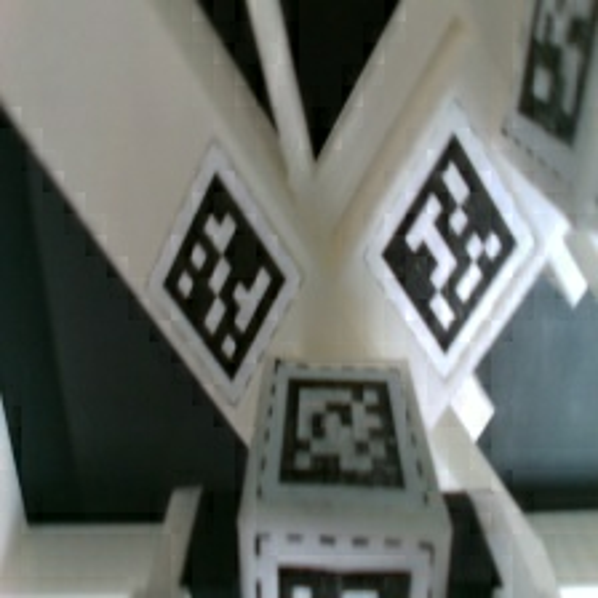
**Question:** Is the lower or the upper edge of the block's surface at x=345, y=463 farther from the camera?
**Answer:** Upper.

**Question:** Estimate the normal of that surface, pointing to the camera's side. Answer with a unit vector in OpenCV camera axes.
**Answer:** x=-0.01, y=-0.90, z=-0.43

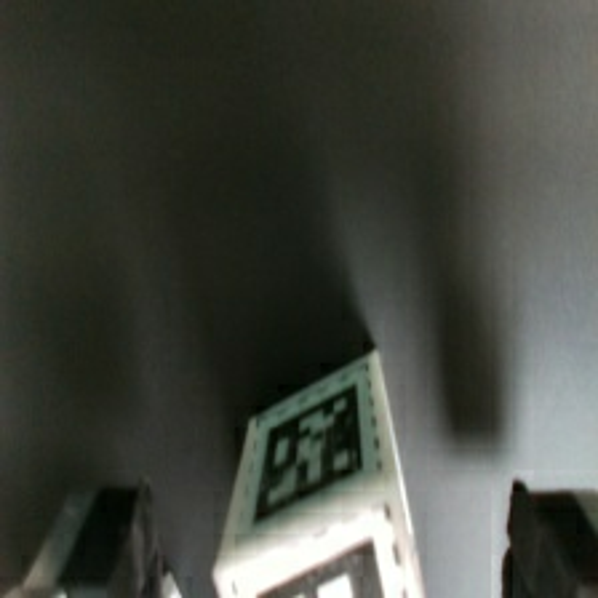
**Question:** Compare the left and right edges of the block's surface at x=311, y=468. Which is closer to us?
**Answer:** Right.

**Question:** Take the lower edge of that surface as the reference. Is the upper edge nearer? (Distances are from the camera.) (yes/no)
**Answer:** No.

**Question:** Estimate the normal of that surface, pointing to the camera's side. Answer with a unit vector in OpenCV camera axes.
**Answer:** x=-0.34, y=-0.91, z=-0.25

